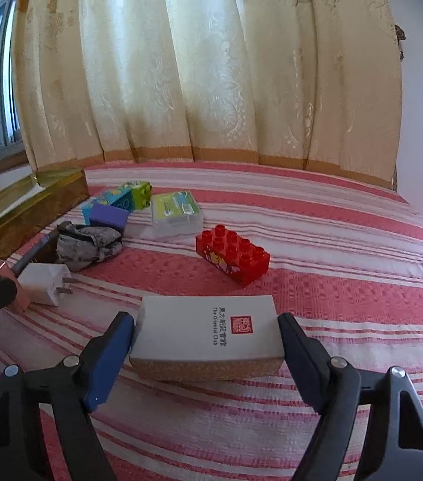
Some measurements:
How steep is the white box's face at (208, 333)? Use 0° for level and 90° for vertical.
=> 3 degrees
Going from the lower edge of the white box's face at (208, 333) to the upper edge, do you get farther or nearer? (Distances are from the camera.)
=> Farther
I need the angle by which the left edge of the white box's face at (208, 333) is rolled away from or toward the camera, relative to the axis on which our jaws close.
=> 0 degrees
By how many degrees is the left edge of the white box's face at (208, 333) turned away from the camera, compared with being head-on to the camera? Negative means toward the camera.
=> -2
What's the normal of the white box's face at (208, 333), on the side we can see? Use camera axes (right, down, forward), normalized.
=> (0.03, -0.80, -0.59)
